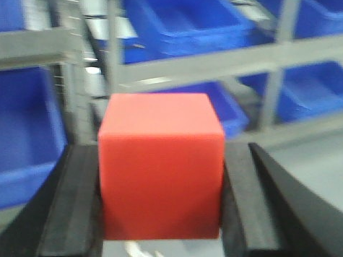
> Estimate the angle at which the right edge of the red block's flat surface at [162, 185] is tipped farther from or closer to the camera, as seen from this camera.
Farther from the camera by 5°
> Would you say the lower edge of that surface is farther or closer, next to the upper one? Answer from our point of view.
Farther
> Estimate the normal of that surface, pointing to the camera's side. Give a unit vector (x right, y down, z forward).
[0.09, 0.52, -0.85]
